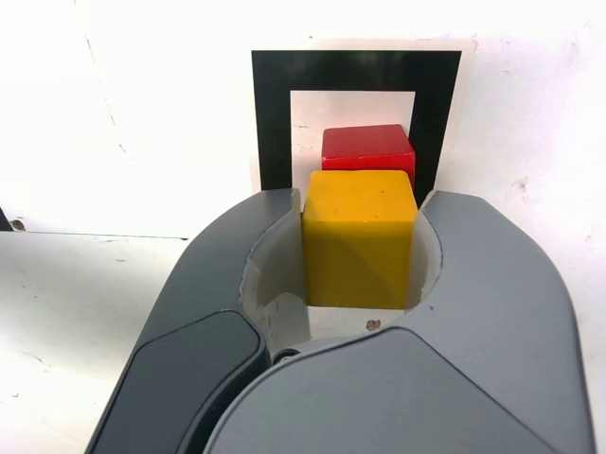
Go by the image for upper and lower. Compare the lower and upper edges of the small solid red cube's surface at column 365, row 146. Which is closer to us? Lower
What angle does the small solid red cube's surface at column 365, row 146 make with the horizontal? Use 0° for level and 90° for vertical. 89°
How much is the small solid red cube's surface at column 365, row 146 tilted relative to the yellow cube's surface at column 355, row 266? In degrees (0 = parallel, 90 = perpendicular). 81°
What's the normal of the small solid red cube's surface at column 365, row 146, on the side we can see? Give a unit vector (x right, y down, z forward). [-0.08, -0.83, -0.55]
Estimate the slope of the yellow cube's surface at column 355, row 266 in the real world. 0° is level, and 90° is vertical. 8°
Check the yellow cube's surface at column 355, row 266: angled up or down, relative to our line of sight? Down
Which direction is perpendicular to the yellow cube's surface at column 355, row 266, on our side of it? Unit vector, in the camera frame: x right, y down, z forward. [-0.09, 0.42, -0.90]
